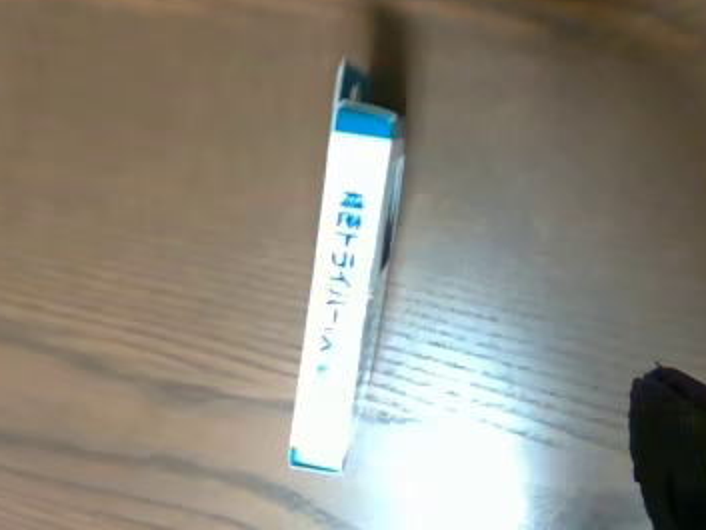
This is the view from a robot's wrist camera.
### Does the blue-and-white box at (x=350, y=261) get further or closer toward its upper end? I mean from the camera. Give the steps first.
Ends: upper (x=376, y=66); lower (x=322, y=471)
Axis, lower to upper (right, down, forward): [0.13, -0.97, -0.21]
Result: closer

